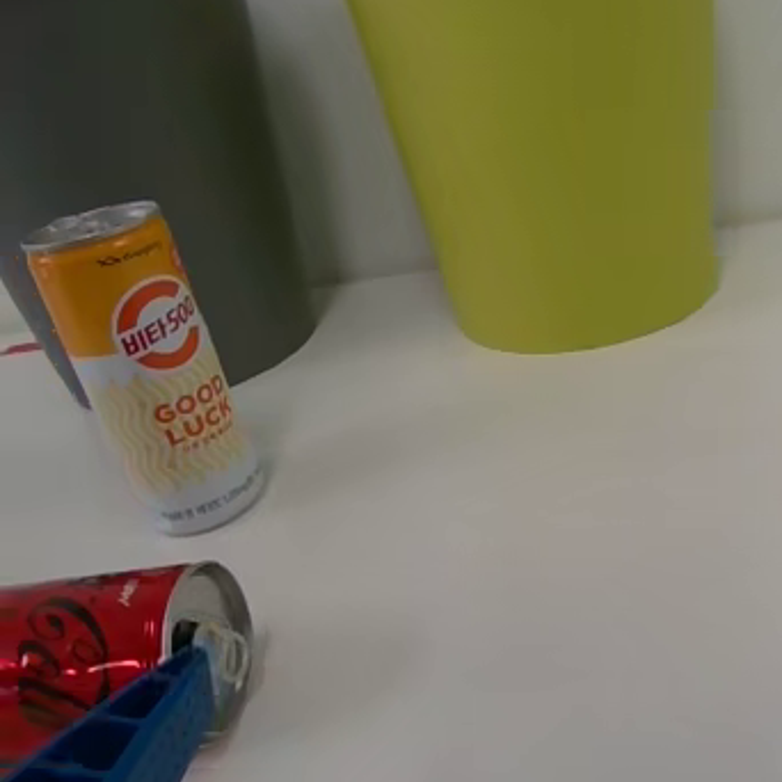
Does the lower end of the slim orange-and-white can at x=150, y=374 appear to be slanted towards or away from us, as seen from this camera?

Away from us.

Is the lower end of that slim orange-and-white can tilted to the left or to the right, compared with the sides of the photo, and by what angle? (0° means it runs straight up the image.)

22 degrees to the right.

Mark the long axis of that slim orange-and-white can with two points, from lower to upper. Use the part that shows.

x=211, y=526 and x=86, y=212

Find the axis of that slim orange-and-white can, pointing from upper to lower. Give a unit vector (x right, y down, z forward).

(0.24, 0.89, 0.38)

